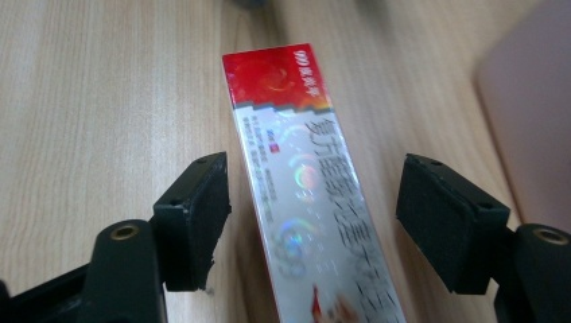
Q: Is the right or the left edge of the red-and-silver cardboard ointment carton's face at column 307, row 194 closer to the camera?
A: the left edge
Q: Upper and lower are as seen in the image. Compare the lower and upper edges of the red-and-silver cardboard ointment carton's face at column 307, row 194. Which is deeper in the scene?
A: the upper edge
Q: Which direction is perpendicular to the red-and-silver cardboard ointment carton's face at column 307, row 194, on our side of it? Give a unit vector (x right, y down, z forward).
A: (0.08, -0.33, -0.94)
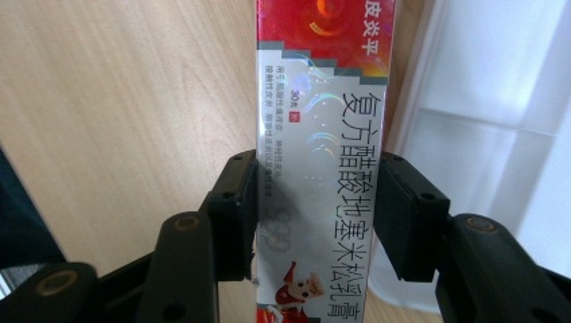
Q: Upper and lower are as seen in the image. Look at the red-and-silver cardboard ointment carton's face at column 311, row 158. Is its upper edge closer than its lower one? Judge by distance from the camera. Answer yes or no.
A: yes
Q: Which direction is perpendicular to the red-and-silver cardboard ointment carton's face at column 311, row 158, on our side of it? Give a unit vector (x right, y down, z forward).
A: (-0.07, 0.19, -0.98)
